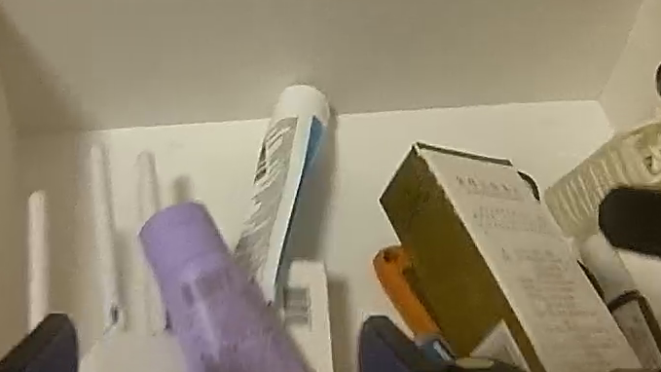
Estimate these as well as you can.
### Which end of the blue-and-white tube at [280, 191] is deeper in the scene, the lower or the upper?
Upper.

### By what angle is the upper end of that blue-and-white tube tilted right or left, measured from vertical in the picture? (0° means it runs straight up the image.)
Right by 16°.

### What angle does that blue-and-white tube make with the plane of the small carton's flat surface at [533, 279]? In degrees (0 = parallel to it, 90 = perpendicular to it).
2°.

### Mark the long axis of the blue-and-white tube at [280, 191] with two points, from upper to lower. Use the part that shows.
[309, 85] and [249, 298]

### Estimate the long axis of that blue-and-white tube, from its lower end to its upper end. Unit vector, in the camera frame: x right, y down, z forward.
x=0.12, y=-0.62, z=0.78

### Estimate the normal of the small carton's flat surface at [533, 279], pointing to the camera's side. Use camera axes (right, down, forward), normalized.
x=0.38, y=-0.72, z=-0.58

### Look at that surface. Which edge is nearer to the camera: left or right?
Left.

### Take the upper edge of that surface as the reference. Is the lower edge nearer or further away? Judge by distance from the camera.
Nearer.

